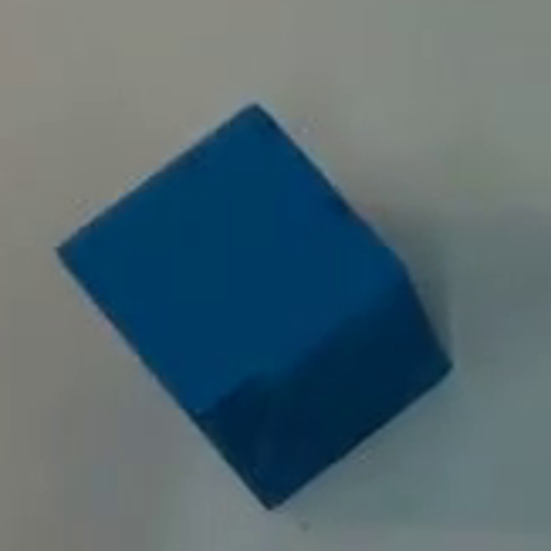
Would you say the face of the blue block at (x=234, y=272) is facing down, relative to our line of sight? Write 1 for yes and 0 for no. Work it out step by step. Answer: Normal (right, down, forward): (-0.24, -0.44, -0.86)
Result: 0
